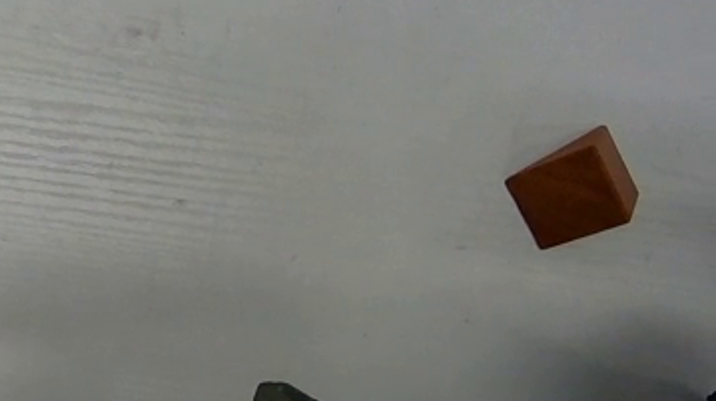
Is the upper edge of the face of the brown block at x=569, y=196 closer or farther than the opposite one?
closer
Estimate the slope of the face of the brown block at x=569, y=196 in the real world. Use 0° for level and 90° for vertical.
45 degrees
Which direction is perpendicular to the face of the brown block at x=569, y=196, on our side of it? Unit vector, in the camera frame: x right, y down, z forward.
x=-0.32, y=0.30, z=-0.90
